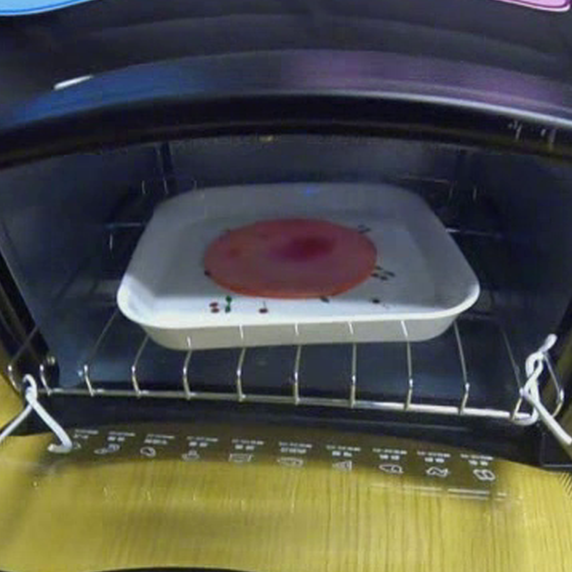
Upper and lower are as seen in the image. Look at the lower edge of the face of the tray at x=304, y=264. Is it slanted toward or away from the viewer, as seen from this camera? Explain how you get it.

Normal (right, down, forward): (-0.06, -0.82, -0.57)
Result: Toward

